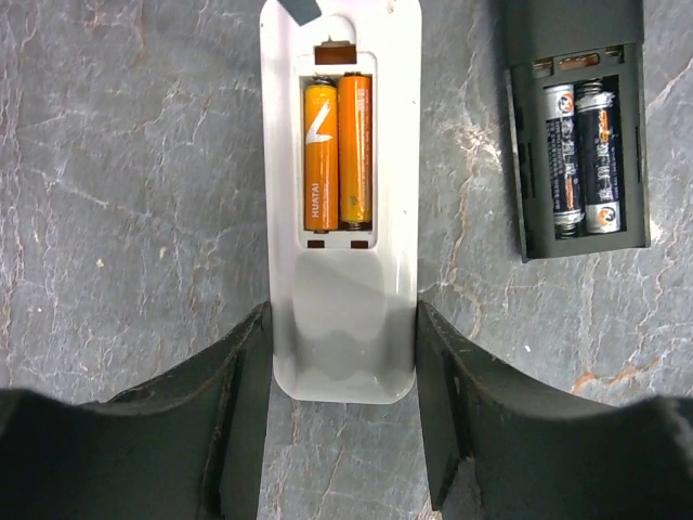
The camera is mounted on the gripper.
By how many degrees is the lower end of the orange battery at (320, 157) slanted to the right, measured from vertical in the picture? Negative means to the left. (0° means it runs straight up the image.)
0

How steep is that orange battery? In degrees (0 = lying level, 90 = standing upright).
1°

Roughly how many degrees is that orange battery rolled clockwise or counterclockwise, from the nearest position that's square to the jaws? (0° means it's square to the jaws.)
1° clockwise

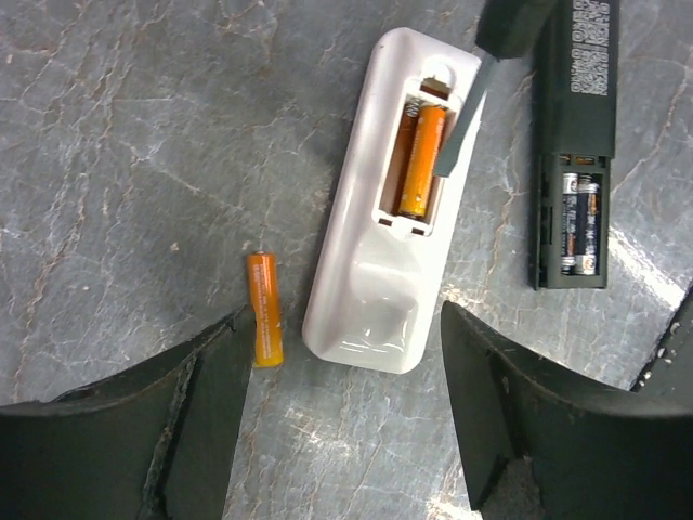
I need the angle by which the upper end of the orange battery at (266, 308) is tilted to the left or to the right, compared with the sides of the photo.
6° to the left

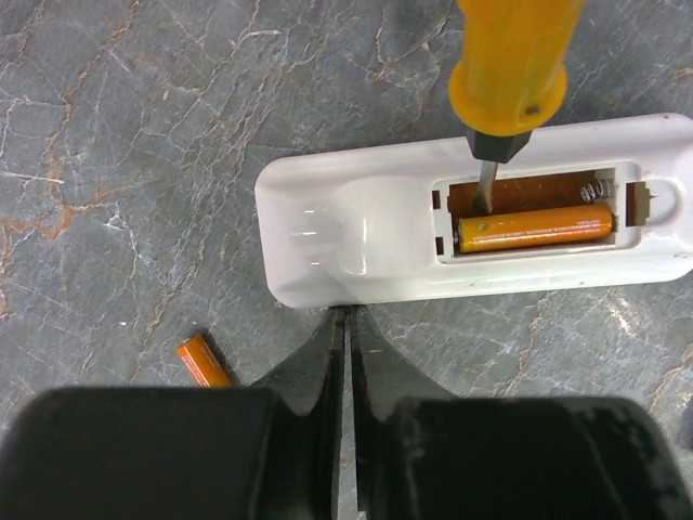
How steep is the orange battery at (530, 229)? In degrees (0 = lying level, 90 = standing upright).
2°

